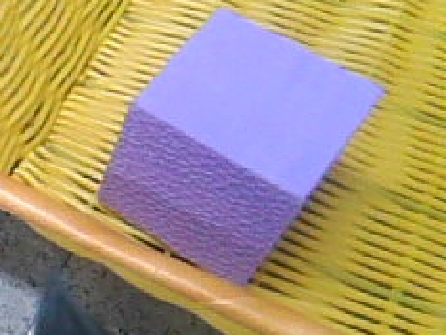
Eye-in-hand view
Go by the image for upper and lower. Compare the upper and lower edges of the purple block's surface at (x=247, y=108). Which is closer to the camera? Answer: Lower.
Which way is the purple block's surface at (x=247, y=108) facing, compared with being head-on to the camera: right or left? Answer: Right.
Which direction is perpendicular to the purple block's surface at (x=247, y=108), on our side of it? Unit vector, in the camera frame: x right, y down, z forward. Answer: x=0.29, y=-0.57, z=-0.77
